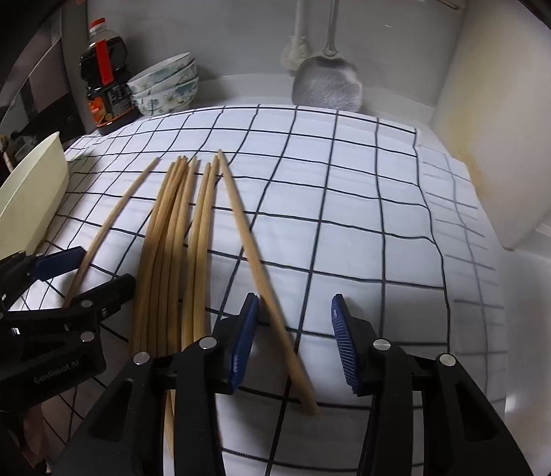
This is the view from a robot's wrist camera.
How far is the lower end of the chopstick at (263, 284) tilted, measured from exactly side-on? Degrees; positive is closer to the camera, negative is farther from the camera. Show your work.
Ends: lower (316, 414); upper (220, 149)
Axis, upper to lower (right, down, forward): (0.32, 0.76, -0.56)
Result: 38
